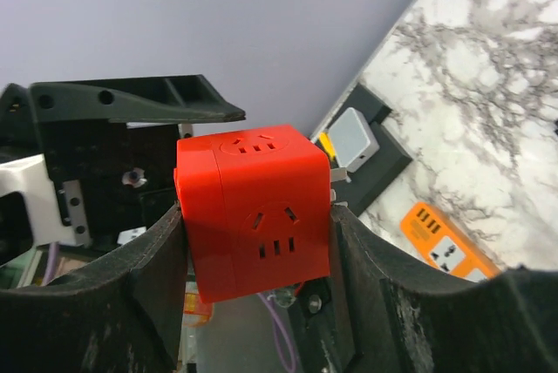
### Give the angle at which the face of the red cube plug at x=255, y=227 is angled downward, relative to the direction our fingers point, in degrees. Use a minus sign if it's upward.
-28

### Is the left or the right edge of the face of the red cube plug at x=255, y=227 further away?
Right.

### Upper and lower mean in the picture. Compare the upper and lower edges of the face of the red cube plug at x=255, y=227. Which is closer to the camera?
Upper.

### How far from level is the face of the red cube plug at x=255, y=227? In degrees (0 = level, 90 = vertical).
82°.

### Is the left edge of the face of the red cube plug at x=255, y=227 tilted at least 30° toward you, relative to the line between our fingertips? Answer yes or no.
No.

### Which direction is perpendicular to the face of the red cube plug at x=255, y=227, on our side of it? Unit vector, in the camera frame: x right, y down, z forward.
(0.24, 0.41, -0.88)

